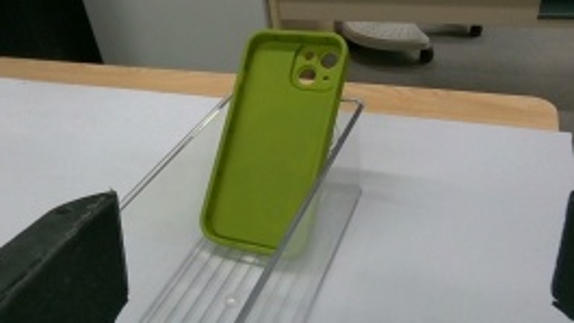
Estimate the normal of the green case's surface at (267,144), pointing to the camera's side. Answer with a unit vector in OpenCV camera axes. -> [-0.28, -0.27, -0.92]
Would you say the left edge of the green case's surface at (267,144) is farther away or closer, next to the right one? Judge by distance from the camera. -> farther away
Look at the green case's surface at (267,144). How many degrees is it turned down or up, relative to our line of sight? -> up by 18°
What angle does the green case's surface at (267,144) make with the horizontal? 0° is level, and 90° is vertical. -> 41°
